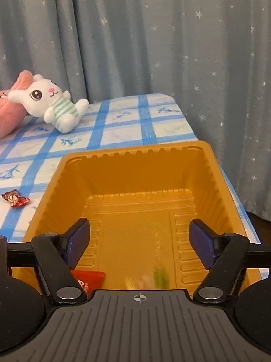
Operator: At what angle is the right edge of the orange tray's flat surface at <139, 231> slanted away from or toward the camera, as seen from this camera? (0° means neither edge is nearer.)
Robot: Toward by 8°.
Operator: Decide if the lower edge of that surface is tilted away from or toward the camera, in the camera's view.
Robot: Toward.
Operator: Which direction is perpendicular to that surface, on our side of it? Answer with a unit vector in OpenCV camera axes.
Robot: (-0.12, -0.79, -0.61)
